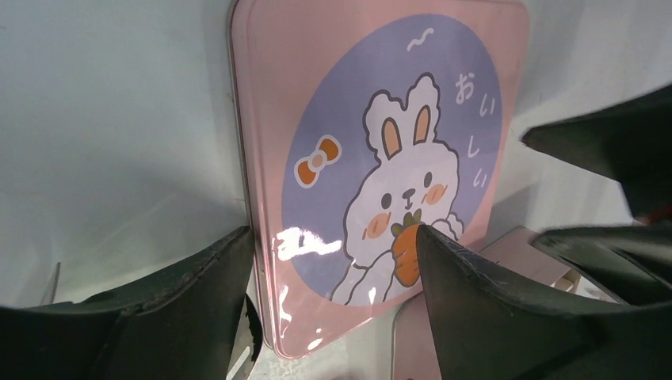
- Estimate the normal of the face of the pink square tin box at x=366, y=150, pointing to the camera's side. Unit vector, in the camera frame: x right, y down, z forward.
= x=0.57, y=0.34, z=-0.75
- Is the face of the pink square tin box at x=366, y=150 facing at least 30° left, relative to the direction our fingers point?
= no
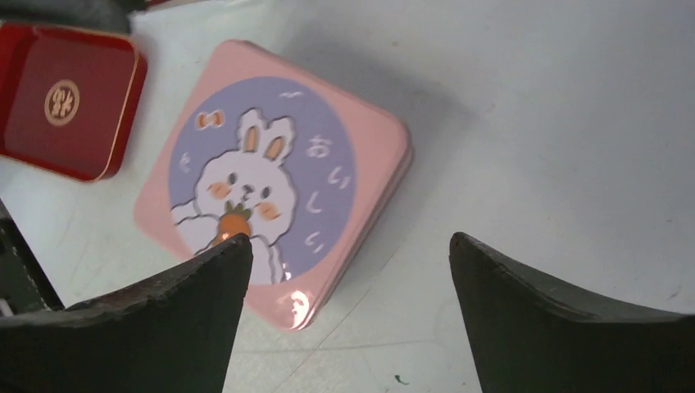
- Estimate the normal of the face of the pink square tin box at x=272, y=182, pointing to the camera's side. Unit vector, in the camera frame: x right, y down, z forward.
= x=-0.27, y=-0.05, z=-0.96
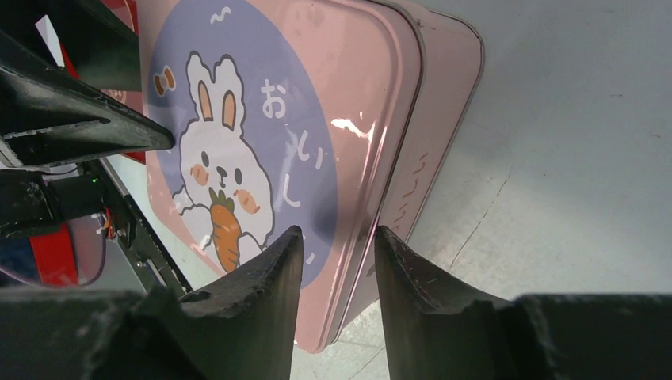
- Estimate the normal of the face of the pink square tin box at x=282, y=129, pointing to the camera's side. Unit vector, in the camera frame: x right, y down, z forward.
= x=-0.63, y=0.28, z=-0.72
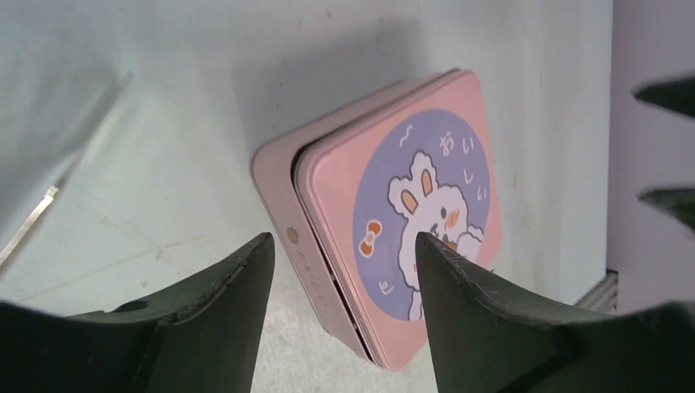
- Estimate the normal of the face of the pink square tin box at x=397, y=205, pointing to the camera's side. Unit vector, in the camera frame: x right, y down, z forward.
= x=0.61, y=0.11, z=-0.79
